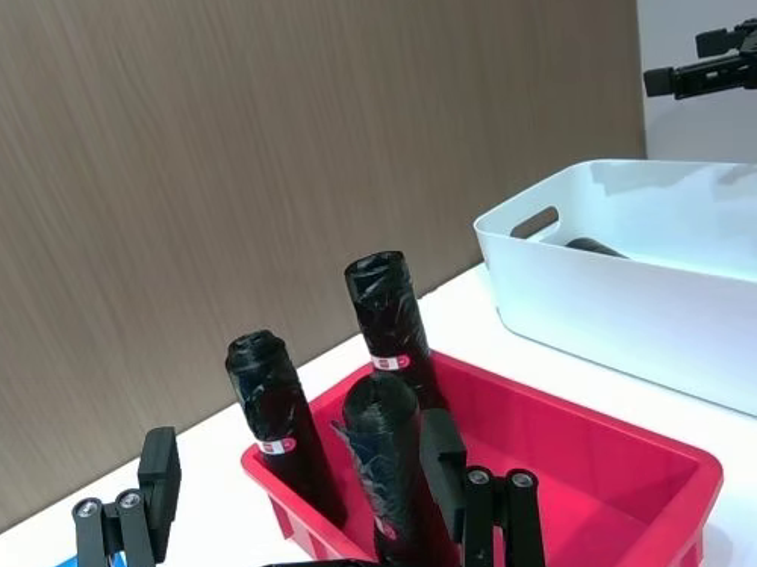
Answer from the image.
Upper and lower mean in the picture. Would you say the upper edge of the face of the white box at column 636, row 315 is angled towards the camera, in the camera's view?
Yes.
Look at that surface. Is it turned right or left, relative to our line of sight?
Left.
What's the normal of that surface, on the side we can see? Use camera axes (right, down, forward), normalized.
x=-0.74, y=0.51, z=-0.44
